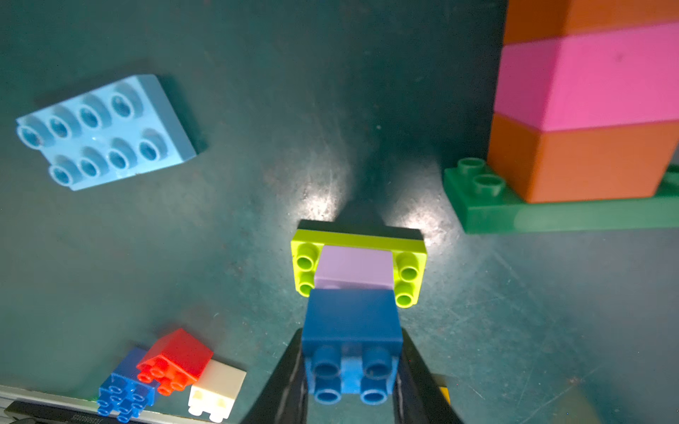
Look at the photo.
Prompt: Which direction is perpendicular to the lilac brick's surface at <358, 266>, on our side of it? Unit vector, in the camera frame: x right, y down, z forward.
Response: (0.01, -0.86, -0.51)

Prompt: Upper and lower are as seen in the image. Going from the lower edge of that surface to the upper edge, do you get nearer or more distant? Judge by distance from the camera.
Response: More distant

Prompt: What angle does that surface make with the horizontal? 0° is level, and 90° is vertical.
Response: 89 deg

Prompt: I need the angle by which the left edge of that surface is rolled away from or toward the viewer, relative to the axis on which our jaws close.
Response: Toward by 1 deg

